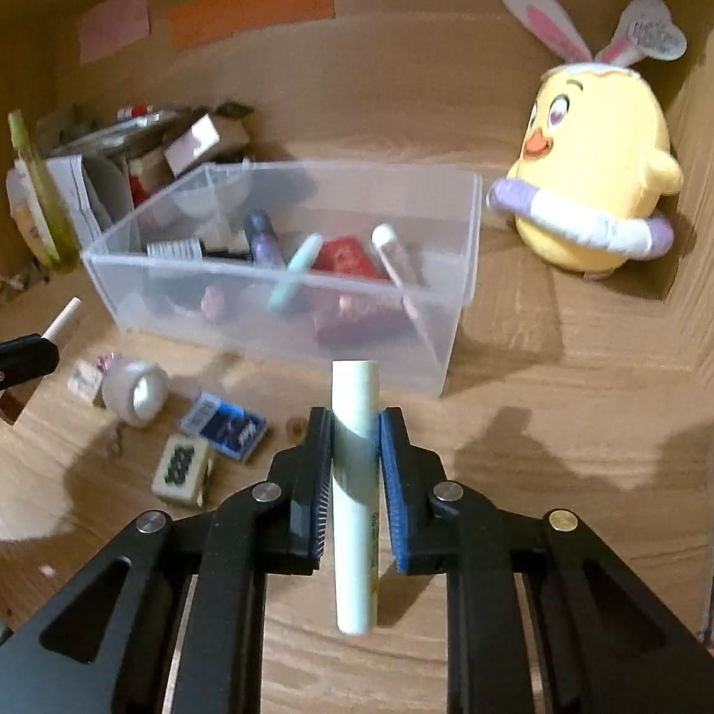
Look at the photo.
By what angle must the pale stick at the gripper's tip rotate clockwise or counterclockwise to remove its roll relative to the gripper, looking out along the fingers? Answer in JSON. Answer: {"turn": "none", "degrees": 0}
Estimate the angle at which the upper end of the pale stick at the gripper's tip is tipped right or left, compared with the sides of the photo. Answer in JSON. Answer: {"direction": "none", "degrees": 0}
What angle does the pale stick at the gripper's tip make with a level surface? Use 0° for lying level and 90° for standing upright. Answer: 44 deg
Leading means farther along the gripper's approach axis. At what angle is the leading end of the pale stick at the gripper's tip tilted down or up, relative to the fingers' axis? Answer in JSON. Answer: {"direction": "up", "degrees": 72}
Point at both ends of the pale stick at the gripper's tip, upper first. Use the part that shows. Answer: [355, 361] and [355, 634]
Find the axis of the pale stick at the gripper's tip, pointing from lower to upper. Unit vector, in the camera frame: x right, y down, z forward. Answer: x=0.00, y=-1.00, z=-0.01
